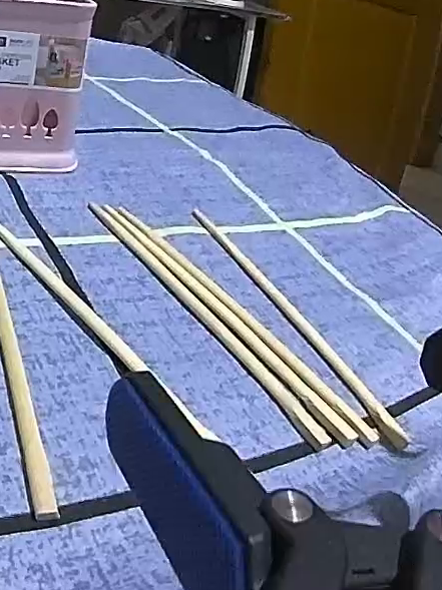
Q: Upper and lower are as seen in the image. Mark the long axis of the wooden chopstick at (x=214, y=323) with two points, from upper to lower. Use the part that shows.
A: (x=92, y=203) and (x=327, y=447)
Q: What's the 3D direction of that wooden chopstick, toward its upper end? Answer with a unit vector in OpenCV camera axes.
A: [-0.62, -0.56, 0.55]
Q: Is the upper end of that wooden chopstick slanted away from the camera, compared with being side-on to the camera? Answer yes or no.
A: Yes
